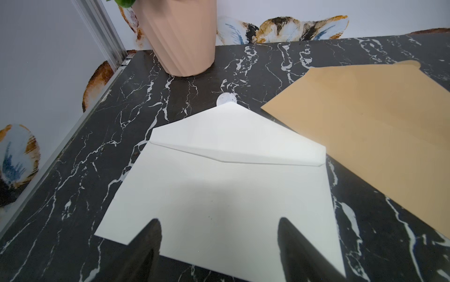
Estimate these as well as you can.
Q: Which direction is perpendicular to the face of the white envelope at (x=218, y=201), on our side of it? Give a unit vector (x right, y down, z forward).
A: [-0.07, -0.56, -0.82]
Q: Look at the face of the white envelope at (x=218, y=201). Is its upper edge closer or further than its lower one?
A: further
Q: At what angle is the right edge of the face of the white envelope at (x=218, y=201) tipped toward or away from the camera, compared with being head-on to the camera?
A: 6 degrees toward the camera
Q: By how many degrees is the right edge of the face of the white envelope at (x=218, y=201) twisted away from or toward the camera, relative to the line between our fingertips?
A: 5 degrees toward the camera
